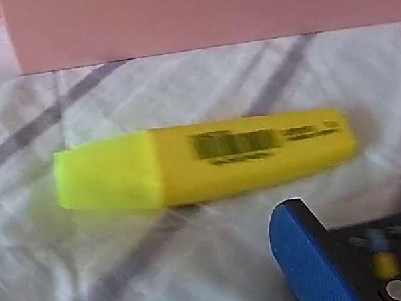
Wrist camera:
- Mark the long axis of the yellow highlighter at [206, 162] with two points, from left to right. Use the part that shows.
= [55, 184] and [354, 130]
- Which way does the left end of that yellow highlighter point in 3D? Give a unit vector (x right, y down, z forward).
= (-0.94, 0.15, -0.29)
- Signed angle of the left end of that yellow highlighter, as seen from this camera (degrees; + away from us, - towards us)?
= -20
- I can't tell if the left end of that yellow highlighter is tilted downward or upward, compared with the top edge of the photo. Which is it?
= Down.
